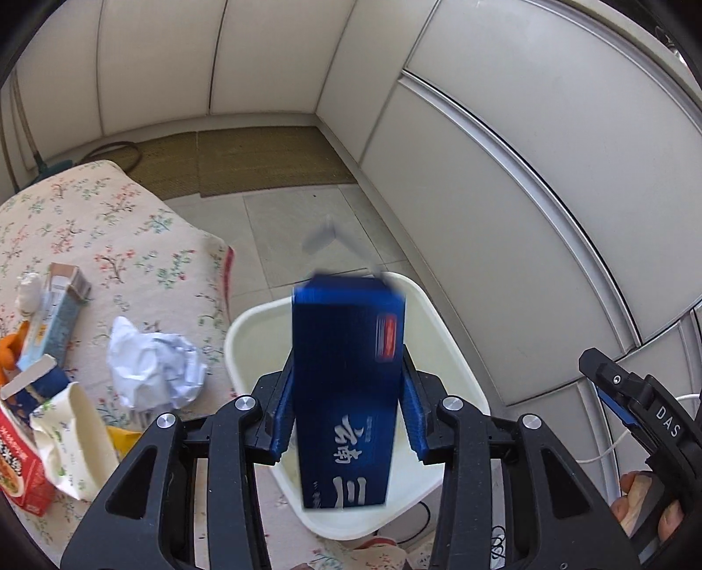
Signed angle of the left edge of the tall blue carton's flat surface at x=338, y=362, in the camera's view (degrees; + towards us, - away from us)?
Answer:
3
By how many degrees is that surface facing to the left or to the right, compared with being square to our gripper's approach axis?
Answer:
Right by 5 degrees.
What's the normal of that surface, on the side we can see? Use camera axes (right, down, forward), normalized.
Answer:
[0.10, -0.15, -0.98]
